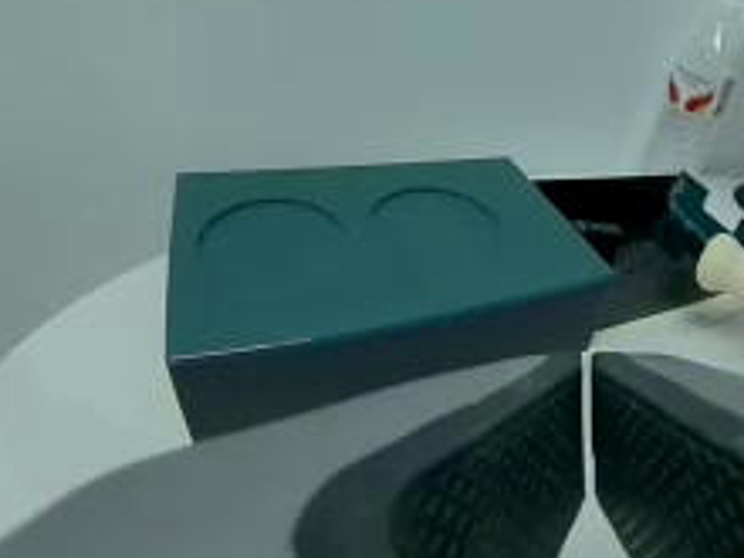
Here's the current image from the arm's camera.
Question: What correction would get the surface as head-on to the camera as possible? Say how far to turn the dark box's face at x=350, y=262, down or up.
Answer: turn it 49° down

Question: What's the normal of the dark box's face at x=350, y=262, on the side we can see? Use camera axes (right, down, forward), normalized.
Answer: [0.06, -0.73, -0.68]

